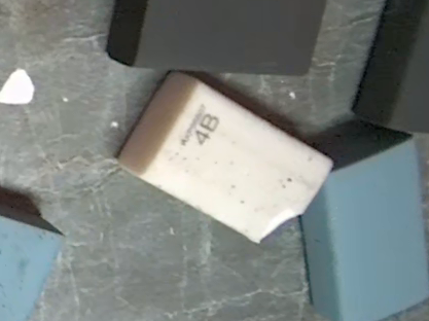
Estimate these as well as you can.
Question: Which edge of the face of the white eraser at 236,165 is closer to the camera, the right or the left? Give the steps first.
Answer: Normal (right, down, forward): x=0.65, y=0.37, z=-0.66
Result: left

